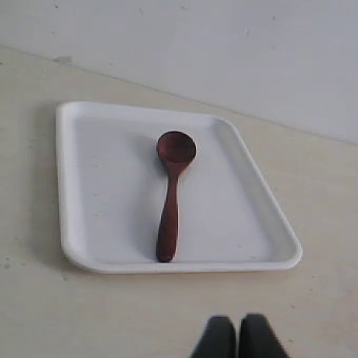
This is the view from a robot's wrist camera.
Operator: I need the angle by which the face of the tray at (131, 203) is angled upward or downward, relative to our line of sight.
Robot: 54° up
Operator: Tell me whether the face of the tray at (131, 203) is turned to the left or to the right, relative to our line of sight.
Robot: right
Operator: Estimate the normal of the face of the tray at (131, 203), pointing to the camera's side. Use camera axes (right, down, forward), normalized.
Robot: (0.20, -0.83, -0.53)
